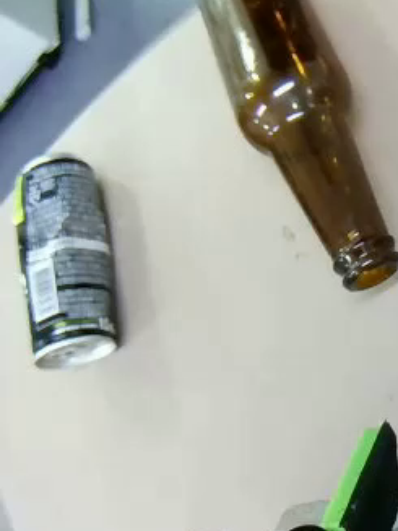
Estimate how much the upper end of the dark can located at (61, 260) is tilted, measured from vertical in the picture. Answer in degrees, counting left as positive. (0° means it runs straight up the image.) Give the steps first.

Ends: upper (56, 154); lower (76, 364)
Result: 5

